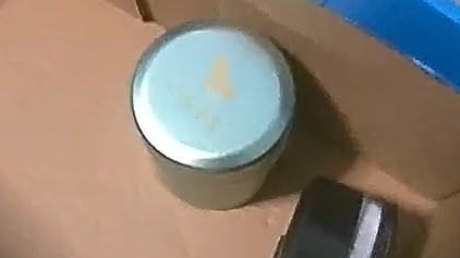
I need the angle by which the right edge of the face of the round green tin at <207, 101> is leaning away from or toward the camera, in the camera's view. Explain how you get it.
Normal (right, down, forward): x=0.00, y=-0.25, z=-0.97
Result: 2 deg toward
